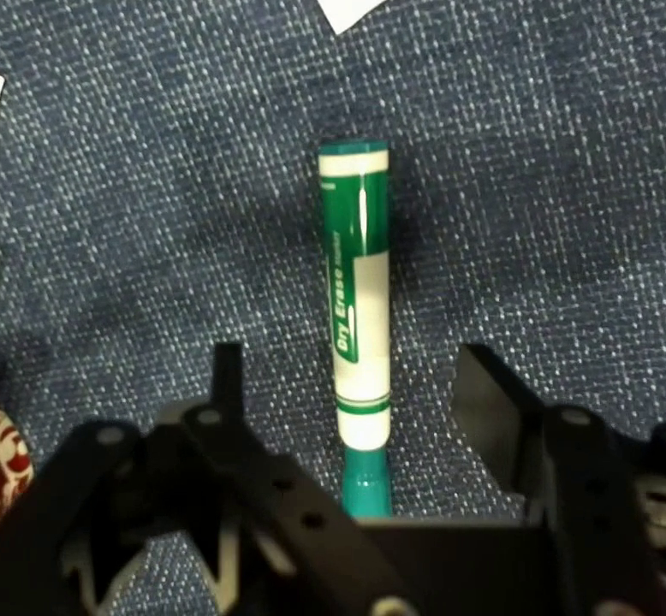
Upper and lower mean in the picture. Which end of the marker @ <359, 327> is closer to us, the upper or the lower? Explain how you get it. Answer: Ends: upper <350, 141>; lower <368, 516>
Axis, lower to upper (right, down, forward): [-0.06, -0.92, -0.38]
Result: Upper
